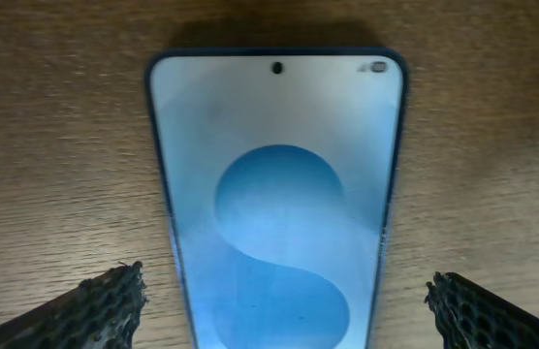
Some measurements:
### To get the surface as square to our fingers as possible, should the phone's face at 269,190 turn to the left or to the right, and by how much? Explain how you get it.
Normal (right, down, forward): [-0.03, 0.40, -0.92]
Fingers: [0.07, -0.44, 0.90]
Result: Turn it left by 3°

